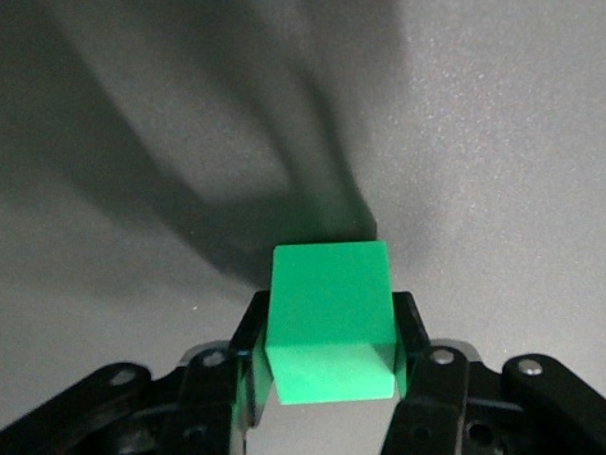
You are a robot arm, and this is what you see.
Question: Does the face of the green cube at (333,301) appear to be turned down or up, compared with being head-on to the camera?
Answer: Up

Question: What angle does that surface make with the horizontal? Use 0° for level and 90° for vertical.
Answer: 84°

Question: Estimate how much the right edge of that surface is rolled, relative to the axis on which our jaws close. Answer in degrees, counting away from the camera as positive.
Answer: 3

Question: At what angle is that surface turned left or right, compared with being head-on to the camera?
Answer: Left by 1°

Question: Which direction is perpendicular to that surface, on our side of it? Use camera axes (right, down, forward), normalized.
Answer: [-0.06, -0.57, -0.82]

